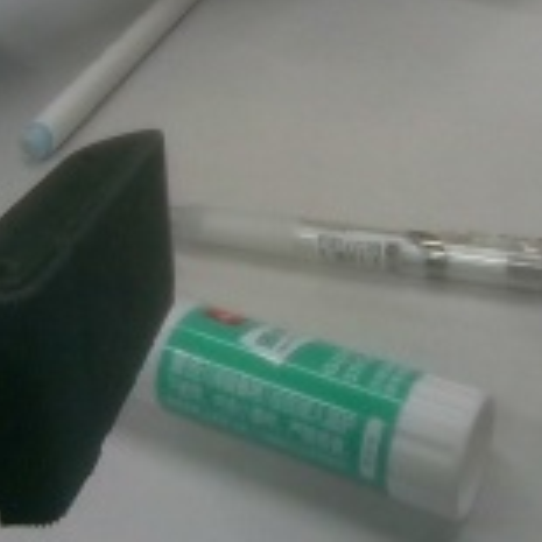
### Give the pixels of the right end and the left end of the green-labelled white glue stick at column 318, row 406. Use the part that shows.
column 483, row 469 and column 157, row 343

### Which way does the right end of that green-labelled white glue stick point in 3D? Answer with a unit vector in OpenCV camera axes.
(0.84, 0.27, -0.47)

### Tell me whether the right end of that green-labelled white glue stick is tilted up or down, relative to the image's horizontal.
Down.

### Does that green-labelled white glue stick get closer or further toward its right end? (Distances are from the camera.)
Closer.

